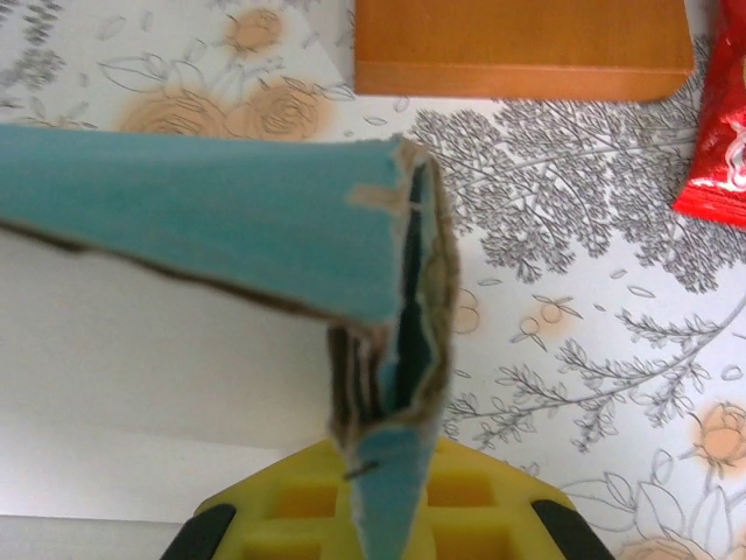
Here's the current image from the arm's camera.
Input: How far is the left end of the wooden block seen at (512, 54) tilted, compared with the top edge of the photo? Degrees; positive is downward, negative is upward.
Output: 0
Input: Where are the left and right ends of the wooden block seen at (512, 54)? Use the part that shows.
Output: (355, 53) and (697, 56)
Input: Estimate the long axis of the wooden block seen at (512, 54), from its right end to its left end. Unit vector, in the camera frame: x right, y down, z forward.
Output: (-1.00, 0.00, -0.01)
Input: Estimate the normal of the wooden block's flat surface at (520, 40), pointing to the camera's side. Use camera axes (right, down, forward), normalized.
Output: (0.01, -0.23, -0.97)
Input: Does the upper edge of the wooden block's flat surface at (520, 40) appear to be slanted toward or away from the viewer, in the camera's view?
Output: Away.
